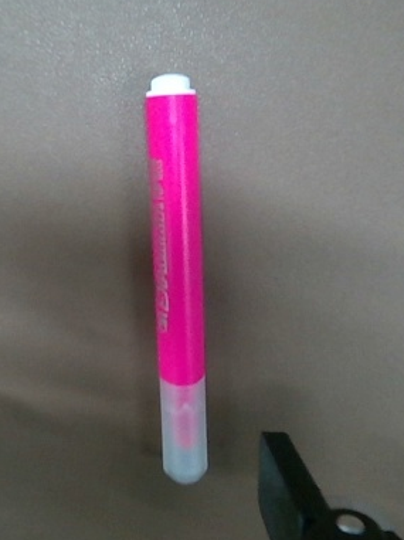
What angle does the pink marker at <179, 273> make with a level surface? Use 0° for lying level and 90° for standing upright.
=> 3°
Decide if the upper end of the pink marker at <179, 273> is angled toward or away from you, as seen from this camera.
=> toward
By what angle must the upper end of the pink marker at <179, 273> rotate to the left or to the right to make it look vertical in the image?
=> turn it right by 2°
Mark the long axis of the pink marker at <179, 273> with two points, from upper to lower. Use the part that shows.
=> <171, 74> and <187, 482>
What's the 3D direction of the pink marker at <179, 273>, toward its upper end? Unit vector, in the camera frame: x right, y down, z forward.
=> x=-0.02, y=-0.94, z=-0.33
